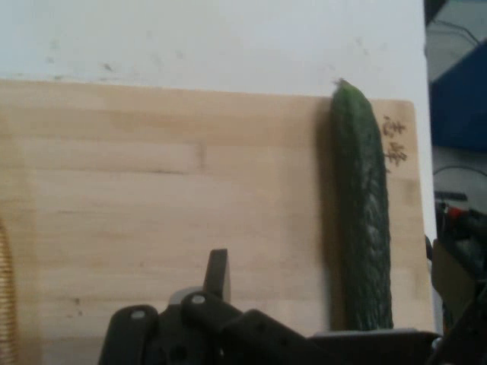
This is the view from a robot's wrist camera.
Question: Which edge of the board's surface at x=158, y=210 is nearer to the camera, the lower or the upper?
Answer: Lower

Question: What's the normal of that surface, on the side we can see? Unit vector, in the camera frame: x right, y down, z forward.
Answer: x=0.14, y=-0.23, z=-0.96

